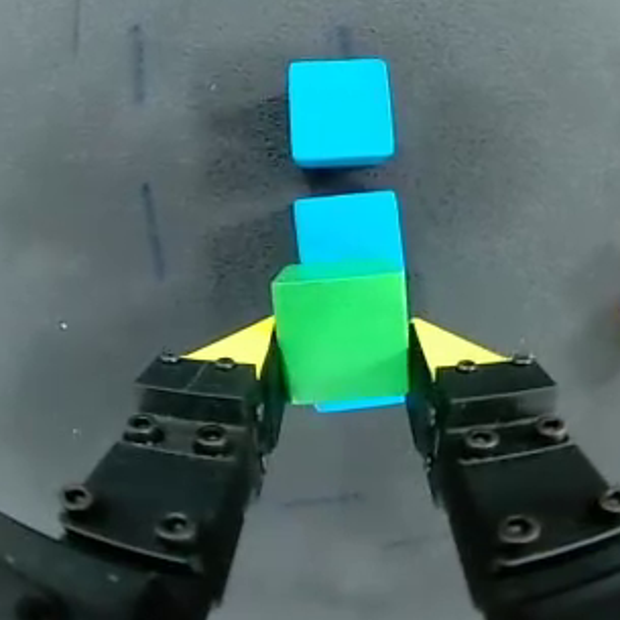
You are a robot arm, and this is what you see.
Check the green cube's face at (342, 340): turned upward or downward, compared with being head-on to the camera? down
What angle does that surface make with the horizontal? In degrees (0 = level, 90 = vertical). 4 degrees
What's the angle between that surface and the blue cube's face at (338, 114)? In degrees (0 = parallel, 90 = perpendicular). 4 degrees
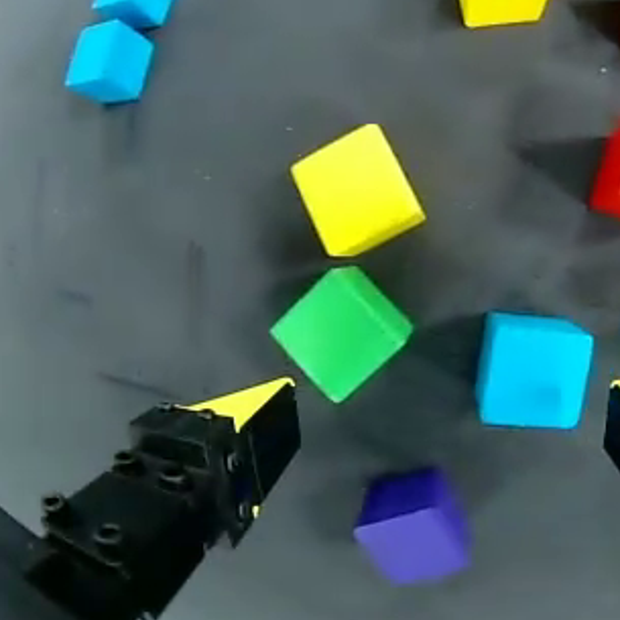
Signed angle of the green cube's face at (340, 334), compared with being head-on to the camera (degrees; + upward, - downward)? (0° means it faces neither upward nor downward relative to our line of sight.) -9
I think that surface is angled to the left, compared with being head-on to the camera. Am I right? yes
